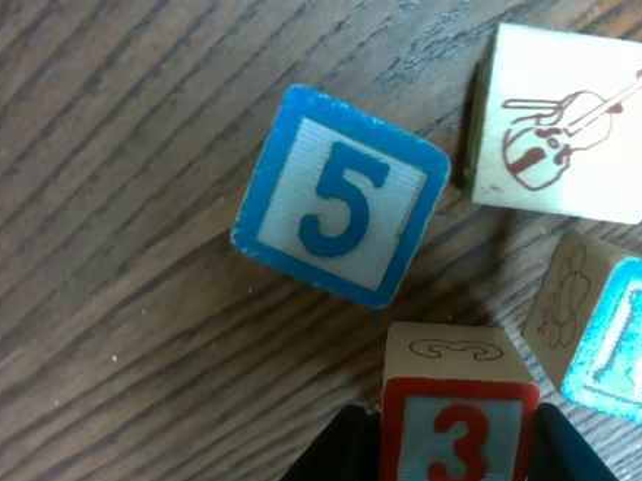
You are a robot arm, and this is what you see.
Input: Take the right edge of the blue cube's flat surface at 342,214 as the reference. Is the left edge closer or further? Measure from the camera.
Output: further
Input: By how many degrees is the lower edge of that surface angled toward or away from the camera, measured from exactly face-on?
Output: away from the camera by 6°
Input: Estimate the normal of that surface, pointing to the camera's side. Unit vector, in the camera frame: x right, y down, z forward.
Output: (-0.20, 0.15, -0.97)
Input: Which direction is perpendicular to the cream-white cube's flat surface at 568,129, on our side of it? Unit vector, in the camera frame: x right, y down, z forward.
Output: (-0.22, 0.15, -0.96)
